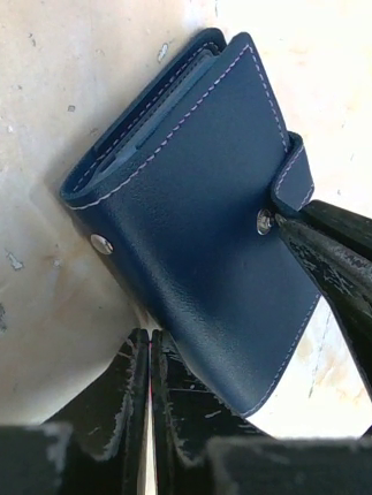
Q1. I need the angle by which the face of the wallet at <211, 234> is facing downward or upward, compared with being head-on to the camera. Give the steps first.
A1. Normal (right, down, forward): (0.73, 0.12, -0.68)
Result: downward by 9 deg

